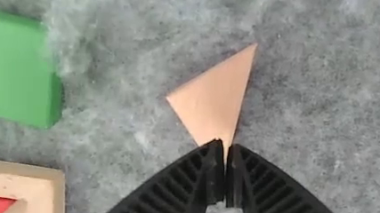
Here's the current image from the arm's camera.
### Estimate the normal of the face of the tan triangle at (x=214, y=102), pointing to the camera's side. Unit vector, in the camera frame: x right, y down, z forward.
x=-0.21, y=0.26, z=-0.94

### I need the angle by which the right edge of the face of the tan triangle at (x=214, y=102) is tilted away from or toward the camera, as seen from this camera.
Toward by 9°.

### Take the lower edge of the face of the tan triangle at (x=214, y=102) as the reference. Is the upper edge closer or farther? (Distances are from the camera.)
Closer.

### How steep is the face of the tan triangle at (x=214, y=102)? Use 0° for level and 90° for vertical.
0°.

